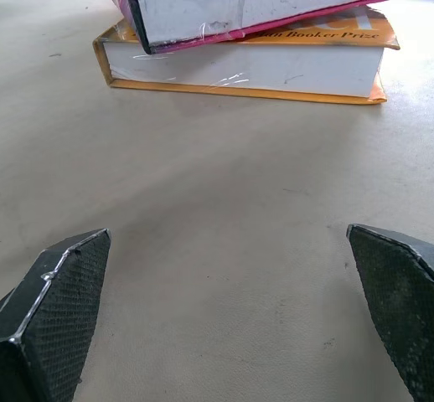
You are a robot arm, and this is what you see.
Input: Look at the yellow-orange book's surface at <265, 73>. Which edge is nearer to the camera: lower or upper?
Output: The upper edge.
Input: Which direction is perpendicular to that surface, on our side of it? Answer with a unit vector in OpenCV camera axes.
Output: [-0.20, 0.67, -0.71]
